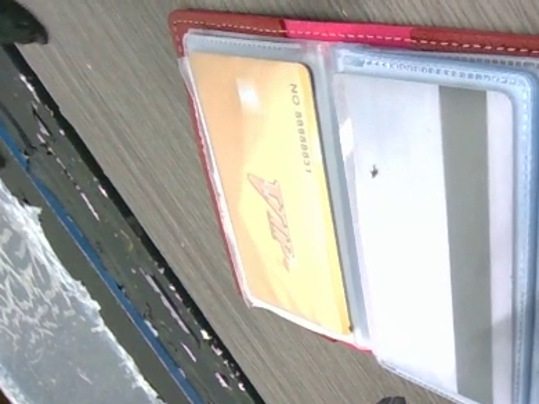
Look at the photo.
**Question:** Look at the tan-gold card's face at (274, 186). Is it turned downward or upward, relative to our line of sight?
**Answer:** Downward.

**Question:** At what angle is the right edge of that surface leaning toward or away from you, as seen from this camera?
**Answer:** 56 degrees toward me.

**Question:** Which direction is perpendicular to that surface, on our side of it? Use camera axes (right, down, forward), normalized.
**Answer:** x=-0.80, y=0.29, z=-0.53

